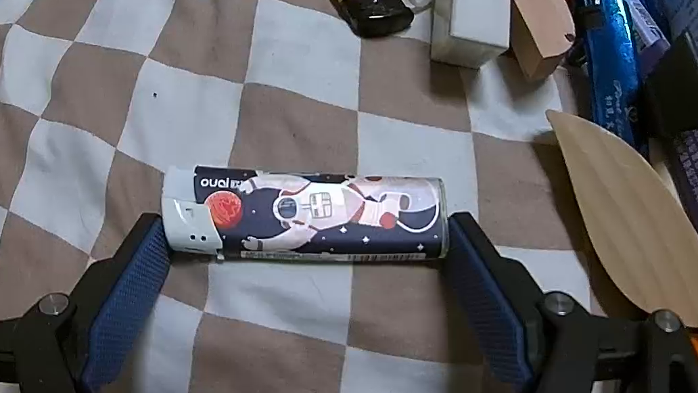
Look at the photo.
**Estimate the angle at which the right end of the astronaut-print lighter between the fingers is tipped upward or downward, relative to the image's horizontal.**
3 degrees downward.

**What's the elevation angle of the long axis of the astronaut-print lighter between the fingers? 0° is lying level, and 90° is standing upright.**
3 degrees.

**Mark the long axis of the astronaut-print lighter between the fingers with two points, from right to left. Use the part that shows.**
(448, 220) and (161, 206)

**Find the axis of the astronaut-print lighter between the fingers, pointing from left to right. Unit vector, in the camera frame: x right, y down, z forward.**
[0.99, 0.04, 0.12]

